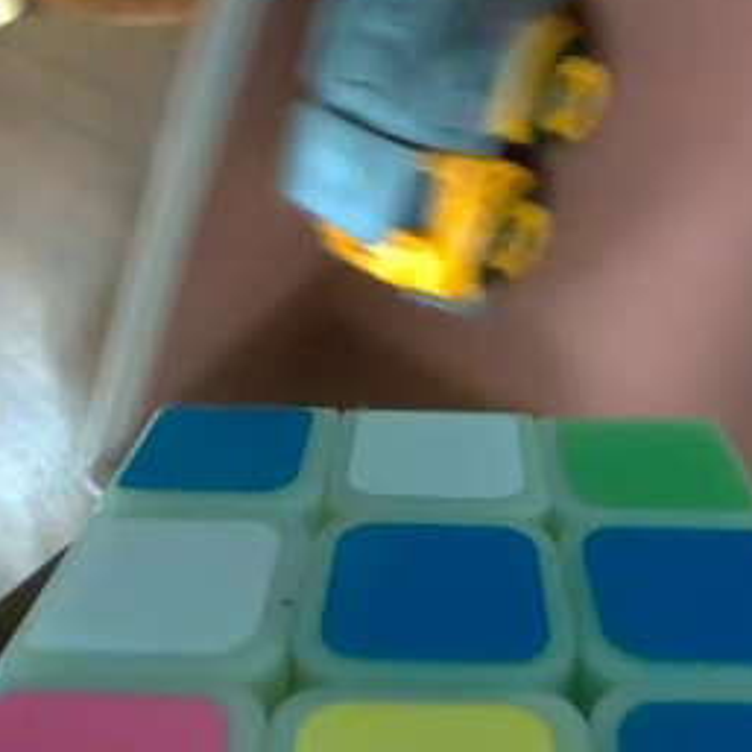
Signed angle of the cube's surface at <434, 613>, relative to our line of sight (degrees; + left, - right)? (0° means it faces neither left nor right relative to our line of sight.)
2
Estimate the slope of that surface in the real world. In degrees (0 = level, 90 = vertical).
70°
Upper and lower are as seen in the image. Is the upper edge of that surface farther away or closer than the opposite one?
farther away
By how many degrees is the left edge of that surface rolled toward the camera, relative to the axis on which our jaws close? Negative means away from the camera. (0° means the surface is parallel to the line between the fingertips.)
-2
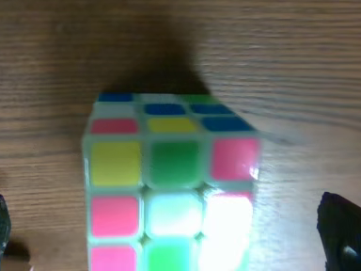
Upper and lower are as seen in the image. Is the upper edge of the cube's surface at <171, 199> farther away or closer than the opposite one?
closer
